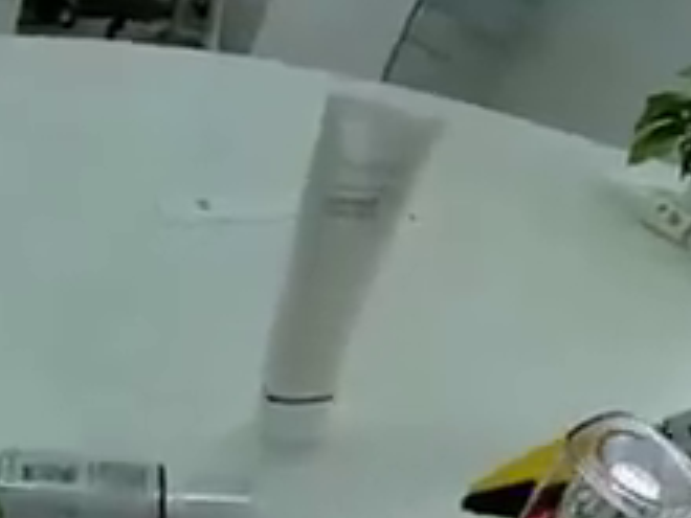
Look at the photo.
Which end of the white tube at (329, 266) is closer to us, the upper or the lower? The upper end.
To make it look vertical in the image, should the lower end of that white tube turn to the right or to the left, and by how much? Turn it 17° to the right.
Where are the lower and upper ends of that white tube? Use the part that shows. (284, 434) and (388, 101)
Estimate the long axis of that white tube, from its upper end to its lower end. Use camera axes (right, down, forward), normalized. [-0.28, 0.87, 0.40]
